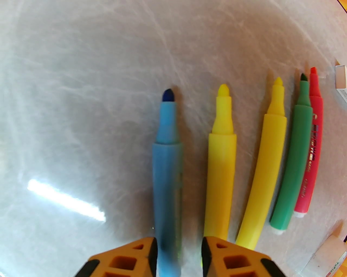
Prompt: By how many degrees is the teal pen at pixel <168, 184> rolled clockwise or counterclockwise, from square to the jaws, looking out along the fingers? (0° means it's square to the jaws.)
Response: 1 deg clockwise

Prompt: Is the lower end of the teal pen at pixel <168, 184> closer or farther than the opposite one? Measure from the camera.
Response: farther

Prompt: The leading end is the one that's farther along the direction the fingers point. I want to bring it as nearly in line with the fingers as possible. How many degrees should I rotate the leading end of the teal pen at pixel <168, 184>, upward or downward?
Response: turn it 70 deg downward

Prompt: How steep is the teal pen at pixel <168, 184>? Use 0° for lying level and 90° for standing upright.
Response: 2 deg

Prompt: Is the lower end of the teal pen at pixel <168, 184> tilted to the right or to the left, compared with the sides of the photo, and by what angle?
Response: 0 deg

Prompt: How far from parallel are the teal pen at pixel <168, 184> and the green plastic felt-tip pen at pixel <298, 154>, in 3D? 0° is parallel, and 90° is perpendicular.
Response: 9 deg

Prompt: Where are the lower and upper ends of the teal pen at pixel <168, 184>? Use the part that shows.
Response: <169, 276> and <169, 89>

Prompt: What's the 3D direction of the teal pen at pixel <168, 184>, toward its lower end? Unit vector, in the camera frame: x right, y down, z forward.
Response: (-0.01, 1.00, 0.08)

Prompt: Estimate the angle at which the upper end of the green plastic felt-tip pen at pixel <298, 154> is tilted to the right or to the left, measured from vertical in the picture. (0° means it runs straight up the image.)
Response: 11 deg to the right

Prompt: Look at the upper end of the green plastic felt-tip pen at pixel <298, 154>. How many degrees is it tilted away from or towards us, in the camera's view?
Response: 1 deg towards us

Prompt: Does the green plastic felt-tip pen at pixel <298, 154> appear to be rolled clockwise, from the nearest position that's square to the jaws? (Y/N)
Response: Y

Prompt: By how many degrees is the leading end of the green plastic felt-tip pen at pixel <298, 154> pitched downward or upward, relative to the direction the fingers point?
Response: 69 deg upward

